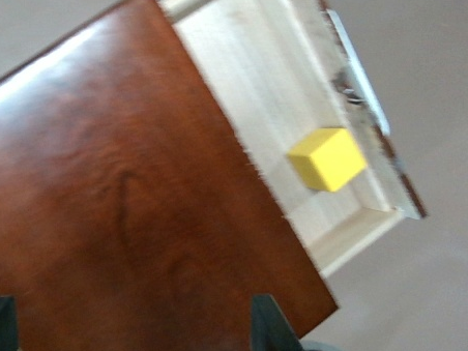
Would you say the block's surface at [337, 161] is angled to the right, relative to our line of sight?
Yes
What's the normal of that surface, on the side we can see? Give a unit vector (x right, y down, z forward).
x=0.29, y=0.11, z=-0.95
